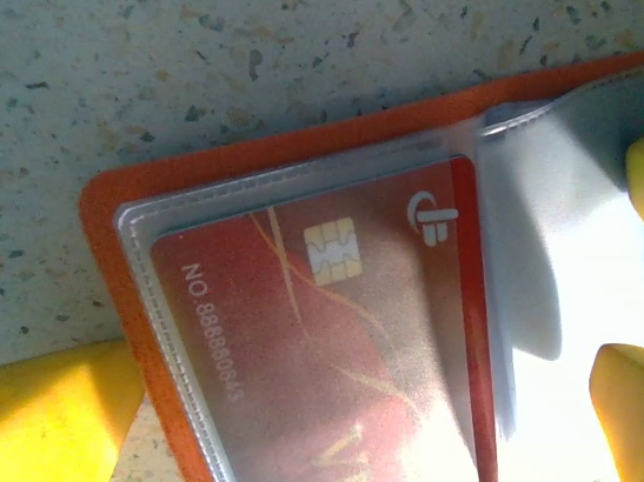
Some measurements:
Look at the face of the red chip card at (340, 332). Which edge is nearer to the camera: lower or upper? upper
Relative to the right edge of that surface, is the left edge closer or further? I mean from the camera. closer
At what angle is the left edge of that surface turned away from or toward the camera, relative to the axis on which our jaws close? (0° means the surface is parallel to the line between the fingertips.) 16° toward
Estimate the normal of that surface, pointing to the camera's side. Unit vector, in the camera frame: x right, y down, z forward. x=0.20, y=0.37, z=-0.91
